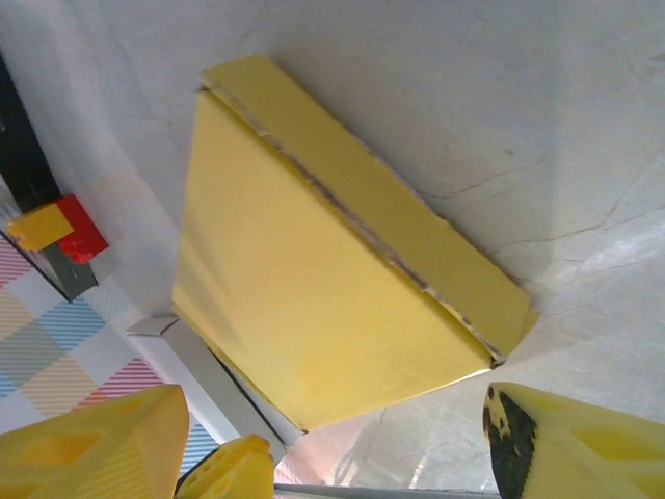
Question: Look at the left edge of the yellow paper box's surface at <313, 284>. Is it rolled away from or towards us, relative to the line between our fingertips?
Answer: Away from us

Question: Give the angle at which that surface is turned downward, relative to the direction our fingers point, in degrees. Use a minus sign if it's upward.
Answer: 16

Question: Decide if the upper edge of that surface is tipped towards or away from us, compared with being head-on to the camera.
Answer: Towards us

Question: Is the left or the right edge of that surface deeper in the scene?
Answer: The left edge

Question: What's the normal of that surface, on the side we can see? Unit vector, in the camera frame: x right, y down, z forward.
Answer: [-0.58, 0.55, -0.60]

